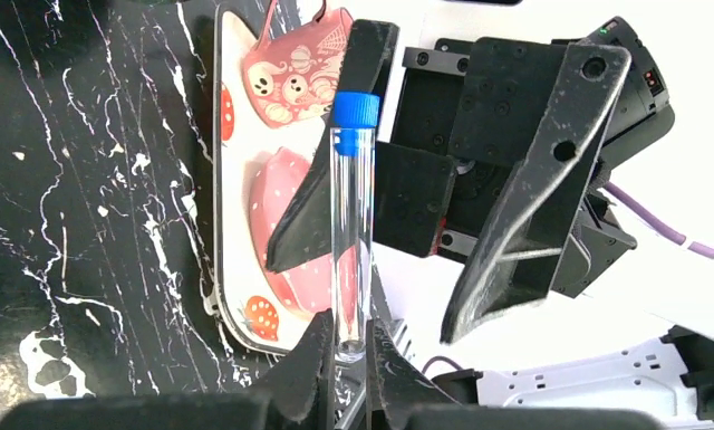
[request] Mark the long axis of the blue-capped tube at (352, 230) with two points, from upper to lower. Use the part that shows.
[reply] (353, 92) and (351, 362)
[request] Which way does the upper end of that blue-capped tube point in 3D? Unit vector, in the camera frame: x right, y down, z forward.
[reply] [0.01, -0.97, -0.23]
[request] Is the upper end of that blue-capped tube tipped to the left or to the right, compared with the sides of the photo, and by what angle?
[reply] 0 degrees
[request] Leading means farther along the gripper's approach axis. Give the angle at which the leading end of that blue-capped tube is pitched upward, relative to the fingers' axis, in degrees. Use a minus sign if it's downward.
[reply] 61
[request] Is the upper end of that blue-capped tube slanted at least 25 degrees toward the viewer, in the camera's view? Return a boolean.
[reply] False
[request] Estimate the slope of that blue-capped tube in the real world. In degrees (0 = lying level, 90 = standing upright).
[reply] 21 degrees
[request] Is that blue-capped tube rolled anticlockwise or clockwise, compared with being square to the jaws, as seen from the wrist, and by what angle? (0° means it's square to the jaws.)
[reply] 0 degrees
